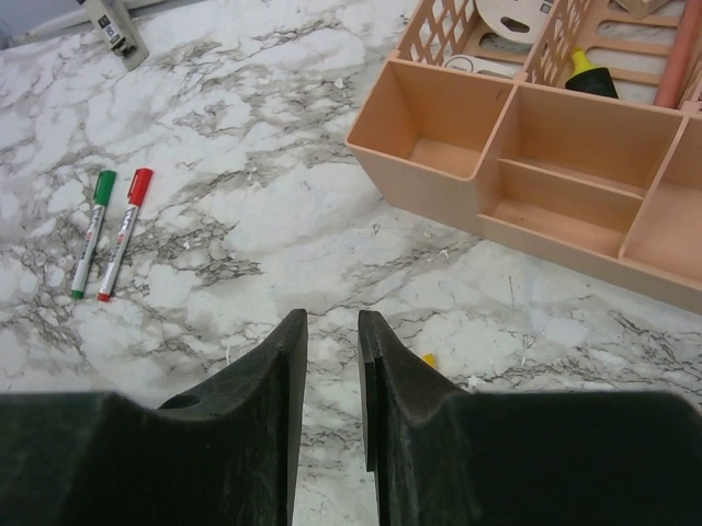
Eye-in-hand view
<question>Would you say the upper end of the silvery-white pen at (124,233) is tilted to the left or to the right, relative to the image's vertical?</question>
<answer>To the right</answer>
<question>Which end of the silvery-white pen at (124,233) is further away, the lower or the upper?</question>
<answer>The upper end</answer>
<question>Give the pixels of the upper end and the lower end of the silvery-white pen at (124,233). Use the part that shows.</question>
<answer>(145,167) and (102,301)</answer>
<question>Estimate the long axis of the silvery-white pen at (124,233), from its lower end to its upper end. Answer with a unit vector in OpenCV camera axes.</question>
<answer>x=0.18, y=-0.96, z=0.23</answer>
